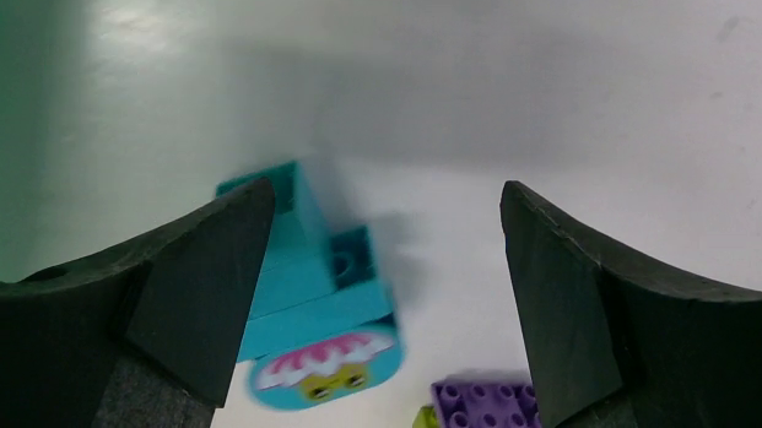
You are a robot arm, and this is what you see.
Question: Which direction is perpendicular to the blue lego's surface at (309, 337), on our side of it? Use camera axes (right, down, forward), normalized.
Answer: [0.15, 0.60, -0.79]

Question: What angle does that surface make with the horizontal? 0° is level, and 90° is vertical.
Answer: 1 degree

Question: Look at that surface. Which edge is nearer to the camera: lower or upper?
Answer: Upper

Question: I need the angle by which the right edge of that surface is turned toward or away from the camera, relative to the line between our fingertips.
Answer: 11 degrees away

